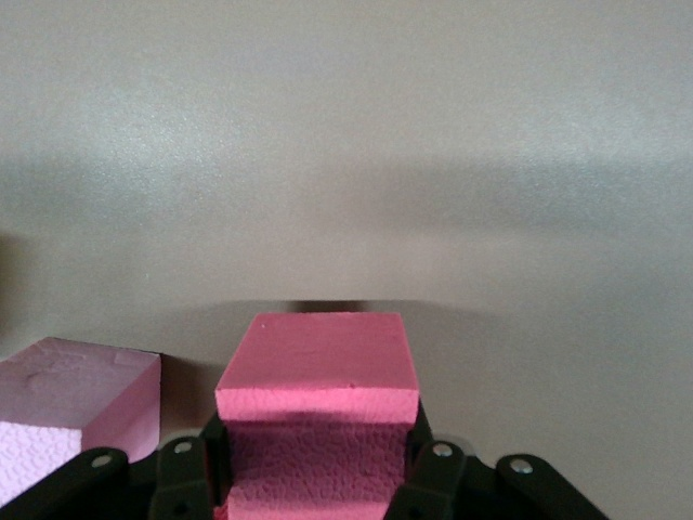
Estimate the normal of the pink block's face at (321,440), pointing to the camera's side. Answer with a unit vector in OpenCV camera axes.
(-0.01, 0.21, -0.98)

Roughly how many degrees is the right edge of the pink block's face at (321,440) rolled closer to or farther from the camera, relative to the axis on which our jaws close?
0°

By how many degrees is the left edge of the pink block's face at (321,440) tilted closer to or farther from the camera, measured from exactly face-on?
farther by 5°

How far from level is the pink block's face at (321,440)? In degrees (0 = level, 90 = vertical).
1°

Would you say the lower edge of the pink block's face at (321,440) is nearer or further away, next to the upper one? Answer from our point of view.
further away

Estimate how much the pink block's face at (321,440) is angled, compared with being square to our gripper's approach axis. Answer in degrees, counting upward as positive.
-8

